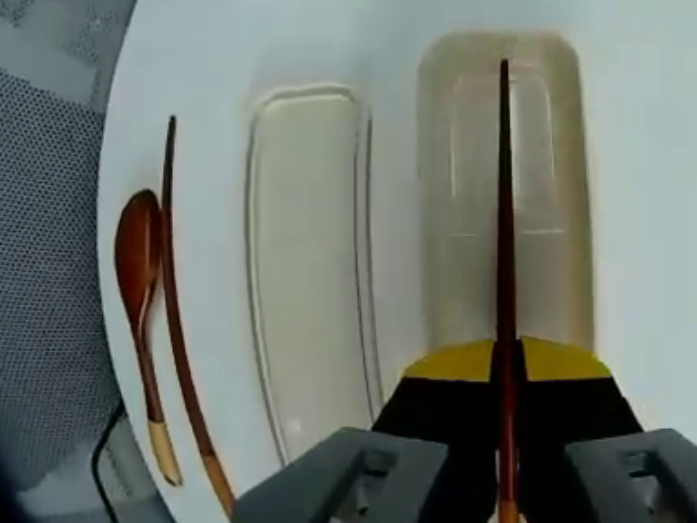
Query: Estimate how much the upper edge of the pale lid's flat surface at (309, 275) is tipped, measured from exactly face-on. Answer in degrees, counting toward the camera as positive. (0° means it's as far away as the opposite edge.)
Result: 7
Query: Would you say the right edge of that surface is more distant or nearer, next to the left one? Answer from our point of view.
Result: nearer
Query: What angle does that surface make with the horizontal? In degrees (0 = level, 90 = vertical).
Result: 0 deg
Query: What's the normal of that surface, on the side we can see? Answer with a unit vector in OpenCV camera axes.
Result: (-0.38, 0.08, -0.92)
